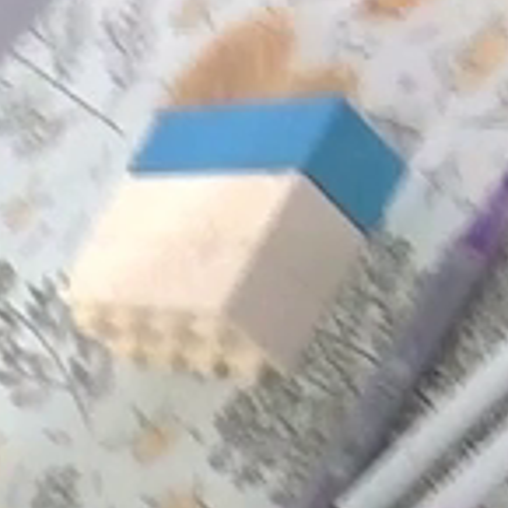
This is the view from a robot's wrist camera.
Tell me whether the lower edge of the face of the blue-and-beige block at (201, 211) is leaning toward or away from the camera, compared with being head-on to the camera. Toward the camera
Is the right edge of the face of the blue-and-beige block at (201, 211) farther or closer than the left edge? Closer
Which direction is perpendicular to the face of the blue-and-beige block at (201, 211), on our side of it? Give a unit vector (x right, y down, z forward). x=-0.57, y=-0.54, z=-0.62
